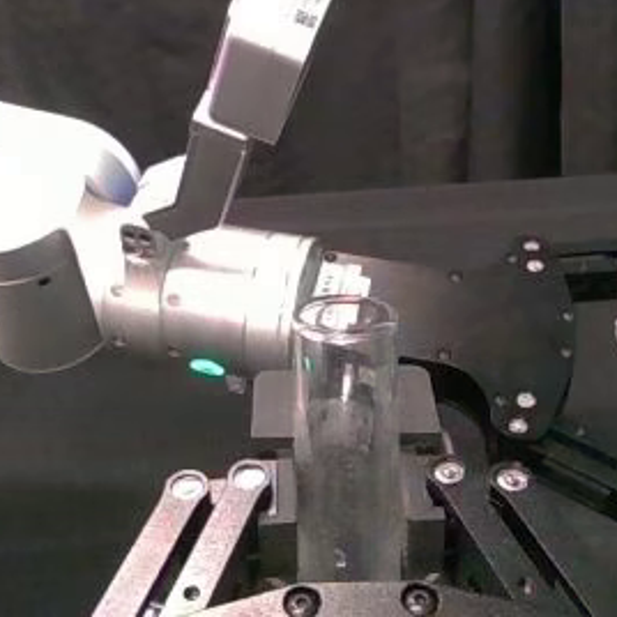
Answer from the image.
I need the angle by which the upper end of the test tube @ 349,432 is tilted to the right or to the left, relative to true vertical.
3 deg right.
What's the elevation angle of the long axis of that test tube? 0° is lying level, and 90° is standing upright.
62 deg.
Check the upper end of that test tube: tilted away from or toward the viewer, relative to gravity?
Away.
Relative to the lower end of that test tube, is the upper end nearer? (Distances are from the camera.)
Yes.
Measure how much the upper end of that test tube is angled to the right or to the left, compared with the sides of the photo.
1 deg left.
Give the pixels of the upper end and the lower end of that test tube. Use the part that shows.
348,295 and 351,582
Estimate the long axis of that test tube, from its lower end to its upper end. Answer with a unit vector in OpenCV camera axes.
(0.00, -1.00, -0.08)
